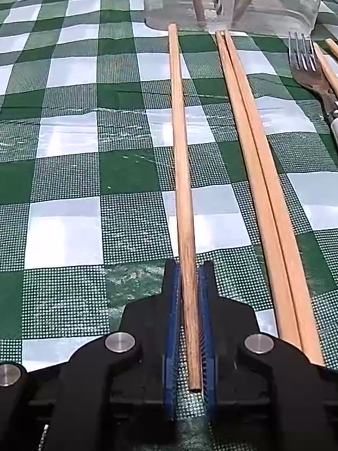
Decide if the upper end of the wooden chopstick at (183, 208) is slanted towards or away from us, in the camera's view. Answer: away
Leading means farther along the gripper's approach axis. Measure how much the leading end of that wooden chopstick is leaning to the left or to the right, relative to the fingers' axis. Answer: left by 4 degrees
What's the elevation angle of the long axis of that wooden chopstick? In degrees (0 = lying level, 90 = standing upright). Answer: 1 degree
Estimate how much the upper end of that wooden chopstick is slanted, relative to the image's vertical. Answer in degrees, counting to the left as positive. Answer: 4
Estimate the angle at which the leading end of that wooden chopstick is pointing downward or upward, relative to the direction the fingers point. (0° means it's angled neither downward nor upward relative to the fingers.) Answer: up by 31 degrees
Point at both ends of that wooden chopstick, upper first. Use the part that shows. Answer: (173, 24) and (196, 391)
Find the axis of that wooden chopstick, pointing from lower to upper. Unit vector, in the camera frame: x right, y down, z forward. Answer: [-0.02, -0.81, 0.59]
